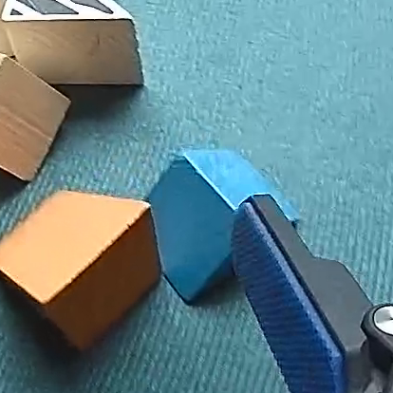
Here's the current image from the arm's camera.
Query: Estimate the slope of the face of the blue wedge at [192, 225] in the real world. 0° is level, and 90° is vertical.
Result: 44 degrees
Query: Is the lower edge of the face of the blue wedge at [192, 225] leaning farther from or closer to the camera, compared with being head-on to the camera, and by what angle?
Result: Farther from the camera by 4 degrees
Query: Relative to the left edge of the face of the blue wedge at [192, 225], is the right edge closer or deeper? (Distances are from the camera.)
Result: Closer
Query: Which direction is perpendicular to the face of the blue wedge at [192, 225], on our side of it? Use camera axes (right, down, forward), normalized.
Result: (-0.58, 0.02, -0.82)
